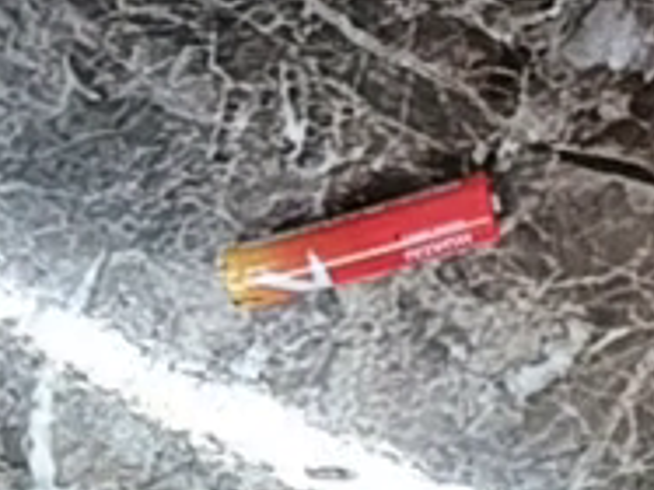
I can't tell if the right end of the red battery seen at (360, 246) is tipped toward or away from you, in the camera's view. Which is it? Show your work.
Ends: right (496, 207); left (223, 281)
Axis, left to right (right, down, forward): [0.95, -0.23, -0.19]
Result: Toward me

